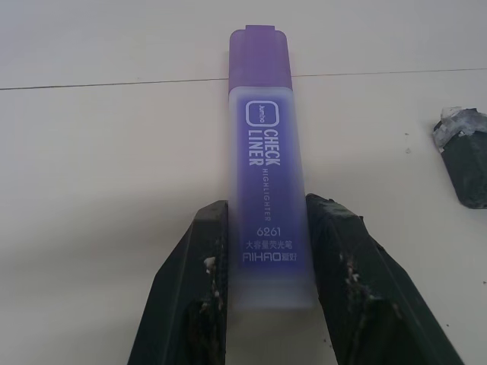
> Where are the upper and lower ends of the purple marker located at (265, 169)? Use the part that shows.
(253, 25) and (275, 309)
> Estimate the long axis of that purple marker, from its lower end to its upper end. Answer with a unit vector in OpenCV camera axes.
[-0.04, -0.89, 0.45]
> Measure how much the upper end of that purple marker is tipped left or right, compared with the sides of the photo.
5° left
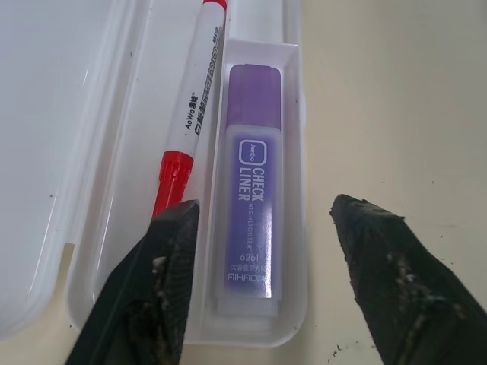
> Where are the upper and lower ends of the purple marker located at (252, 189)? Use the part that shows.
(254, 65) and (250, 315)
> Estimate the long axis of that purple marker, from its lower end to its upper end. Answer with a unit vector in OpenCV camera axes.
[0.02, -0.95, 0.30]
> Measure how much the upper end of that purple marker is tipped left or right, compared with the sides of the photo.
1° right
